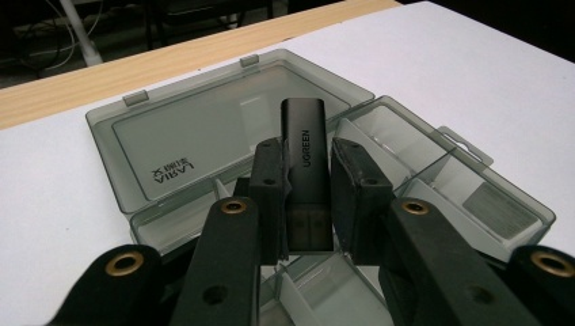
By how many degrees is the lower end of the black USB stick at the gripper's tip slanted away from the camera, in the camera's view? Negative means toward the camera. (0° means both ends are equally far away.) -17
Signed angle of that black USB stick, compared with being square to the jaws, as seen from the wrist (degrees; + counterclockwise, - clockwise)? 1
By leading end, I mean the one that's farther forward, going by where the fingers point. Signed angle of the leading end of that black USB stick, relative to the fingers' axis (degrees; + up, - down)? 54
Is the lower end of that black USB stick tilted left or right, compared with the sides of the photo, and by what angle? Right by 2°.
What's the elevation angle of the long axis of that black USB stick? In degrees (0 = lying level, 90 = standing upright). 21°.
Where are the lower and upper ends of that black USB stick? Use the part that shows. x=310, y=251 and x=304, y=98
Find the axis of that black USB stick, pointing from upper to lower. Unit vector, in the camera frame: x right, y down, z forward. [0.01, 0.95, -0.31]
